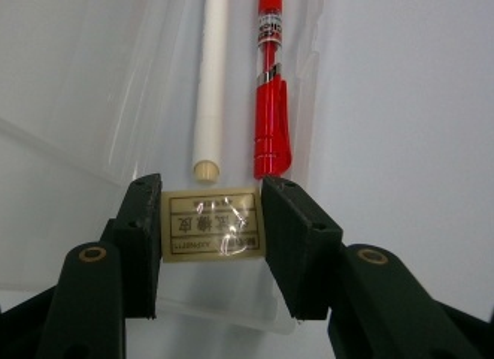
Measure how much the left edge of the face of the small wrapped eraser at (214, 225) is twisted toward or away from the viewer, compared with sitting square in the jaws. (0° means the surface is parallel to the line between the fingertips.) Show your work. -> Normal (right, down, forward): [0.22, -0.11, -0.97]
Line between the fingertips: [0.98, 0.00, 0.19]
Result: toward the viewer by 2°
